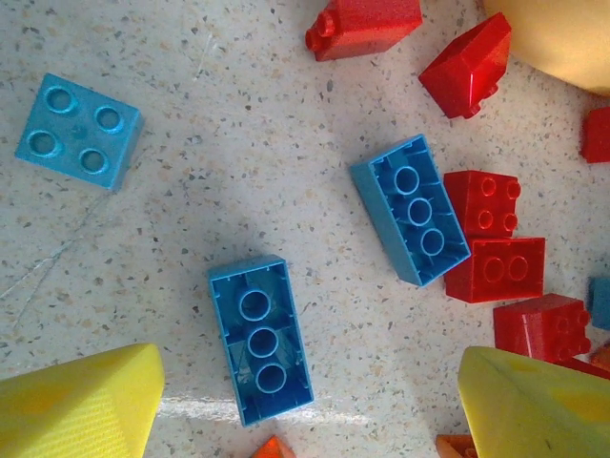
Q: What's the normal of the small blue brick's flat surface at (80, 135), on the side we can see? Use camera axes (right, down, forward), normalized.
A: [0.32, 0.09, -0.94]
